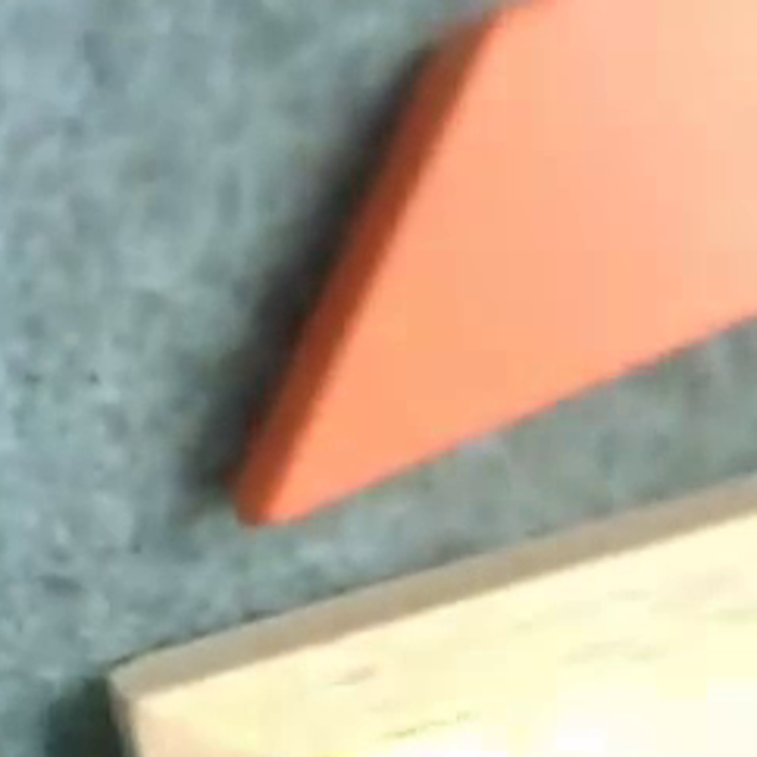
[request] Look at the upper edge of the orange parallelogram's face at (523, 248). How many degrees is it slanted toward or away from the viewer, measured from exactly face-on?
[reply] Toward the viewer by 2 degrees.
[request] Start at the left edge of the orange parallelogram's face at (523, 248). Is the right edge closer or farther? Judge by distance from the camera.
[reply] Farther.
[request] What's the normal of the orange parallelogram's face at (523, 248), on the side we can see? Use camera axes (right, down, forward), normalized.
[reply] (0.33, 0.10, -0.94)
